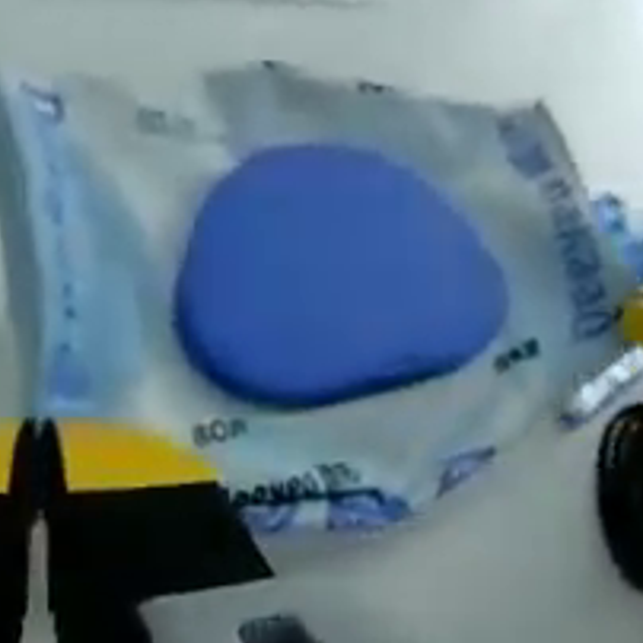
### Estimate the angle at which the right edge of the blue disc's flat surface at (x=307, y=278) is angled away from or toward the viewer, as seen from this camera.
Away by 34°

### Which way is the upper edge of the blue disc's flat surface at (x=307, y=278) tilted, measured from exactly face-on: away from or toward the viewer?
Away

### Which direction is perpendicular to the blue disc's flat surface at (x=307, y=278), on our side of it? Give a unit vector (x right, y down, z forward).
[0.53, -0.33, -0.78]

